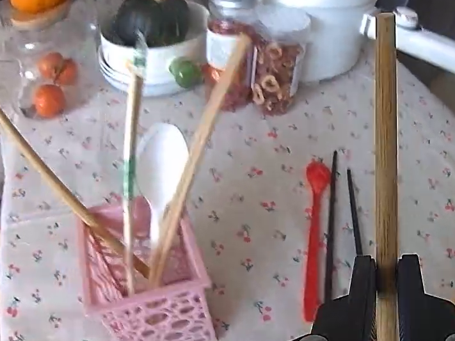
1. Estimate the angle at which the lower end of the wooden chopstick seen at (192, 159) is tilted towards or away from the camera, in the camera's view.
Away from the camera by 17°
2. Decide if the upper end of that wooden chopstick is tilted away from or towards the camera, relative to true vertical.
Away from the camera
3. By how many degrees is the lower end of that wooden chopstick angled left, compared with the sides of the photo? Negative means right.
20
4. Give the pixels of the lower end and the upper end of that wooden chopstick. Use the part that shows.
(153, 286) and (246, 36)
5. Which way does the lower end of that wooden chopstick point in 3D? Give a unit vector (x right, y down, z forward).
(-0.37, 0.89, 0.26)
